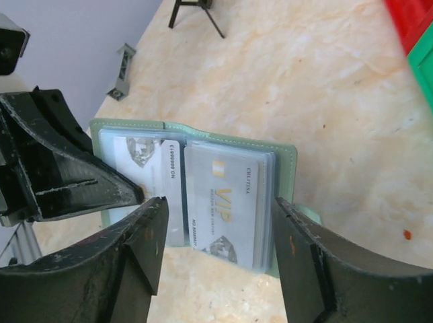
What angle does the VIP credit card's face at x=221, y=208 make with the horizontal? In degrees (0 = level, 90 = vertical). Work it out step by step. Normal (right, down, forward): [-0.49, 0.29, -0.82]
Up: [-0.62, -0.39, -0.68]
Result: 41°
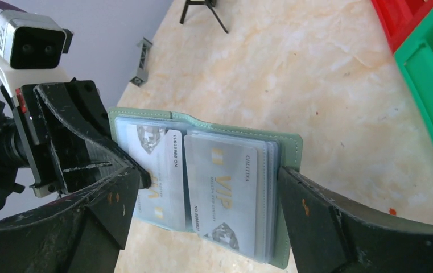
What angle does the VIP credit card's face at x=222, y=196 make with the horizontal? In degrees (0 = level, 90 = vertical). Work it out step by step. Normal (right, down, forward): [-0.55, 0.26, -0.80]
Up: [-0.64, -0.36, -0.68]
Result: 37°
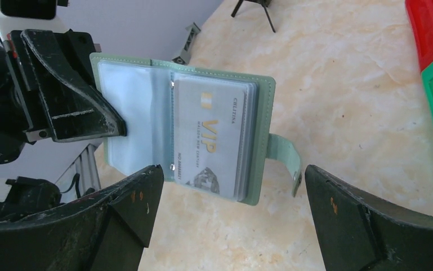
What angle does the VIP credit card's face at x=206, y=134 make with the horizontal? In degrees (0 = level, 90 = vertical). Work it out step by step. Normal (right, down, forward): [-0.43, 0.26, -0.86]
Up: [-0.60, -0.49, -0.63]
Result: 48°
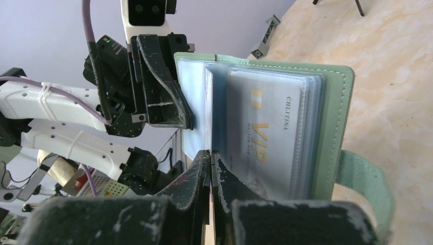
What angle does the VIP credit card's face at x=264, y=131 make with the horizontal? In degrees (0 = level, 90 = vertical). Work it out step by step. Normal (right, down, forward): [-0.79, 0.22, -0.58]
Up: [-0.75, -0.53, -0.41]
Result: 45°
